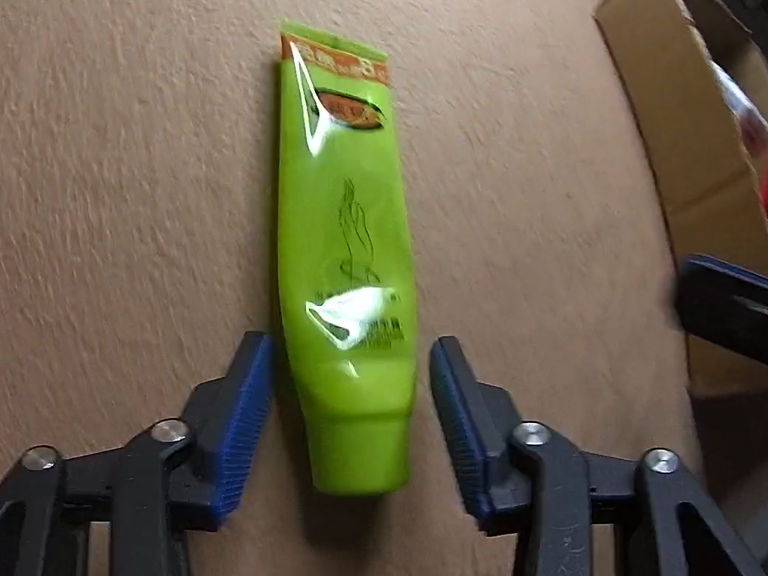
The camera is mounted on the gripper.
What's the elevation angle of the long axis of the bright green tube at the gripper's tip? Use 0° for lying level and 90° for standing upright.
5°.
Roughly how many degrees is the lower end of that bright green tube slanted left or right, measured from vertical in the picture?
Right by 4°.
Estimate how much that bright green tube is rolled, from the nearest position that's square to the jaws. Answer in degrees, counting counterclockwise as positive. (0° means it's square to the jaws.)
5
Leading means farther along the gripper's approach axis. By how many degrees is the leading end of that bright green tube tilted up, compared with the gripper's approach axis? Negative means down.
51
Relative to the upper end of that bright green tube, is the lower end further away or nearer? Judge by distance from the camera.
Nearer.
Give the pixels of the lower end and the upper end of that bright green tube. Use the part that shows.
x=364, y=497 and x=329, y=19
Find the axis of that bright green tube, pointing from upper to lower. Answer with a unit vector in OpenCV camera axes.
x=0.10, y=0.96, z=-0.25
